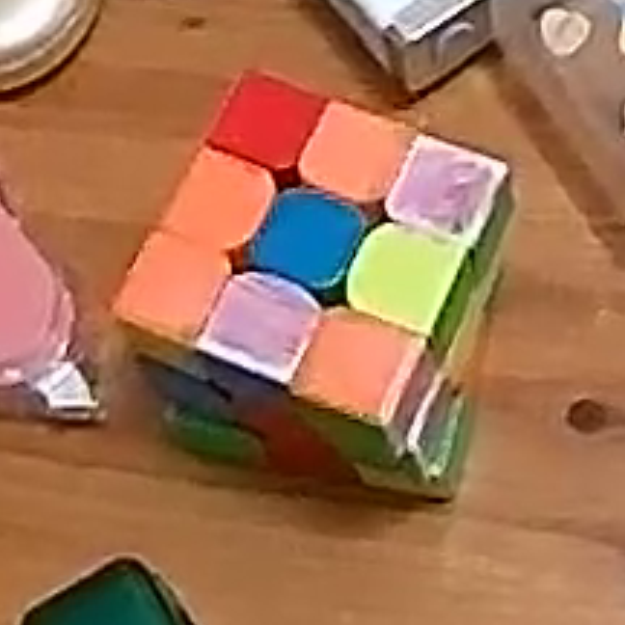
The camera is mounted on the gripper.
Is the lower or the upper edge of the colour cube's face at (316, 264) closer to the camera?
Lower
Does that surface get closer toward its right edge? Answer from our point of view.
Yes
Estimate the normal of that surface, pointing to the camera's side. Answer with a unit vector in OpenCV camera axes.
(-0.14, -0.40, -0.91)
